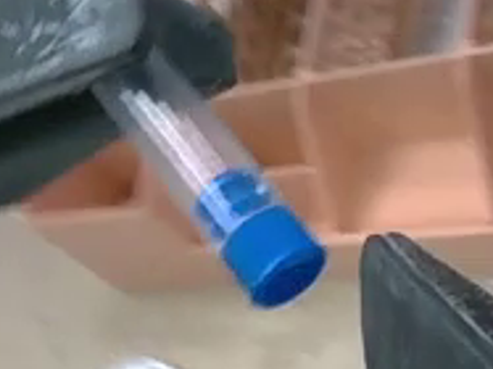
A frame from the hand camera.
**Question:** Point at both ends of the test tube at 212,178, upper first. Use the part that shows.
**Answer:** 124,64 and 301,294

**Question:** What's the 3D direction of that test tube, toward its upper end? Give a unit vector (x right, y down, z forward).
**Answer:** x=-0.53, y=-0.68, z=0.51

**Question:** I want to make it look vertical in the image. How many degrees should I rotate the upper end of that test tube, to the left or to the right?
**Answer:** turn it 38 degrees right

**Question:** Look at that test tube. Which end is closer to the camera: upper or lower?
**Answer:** lower

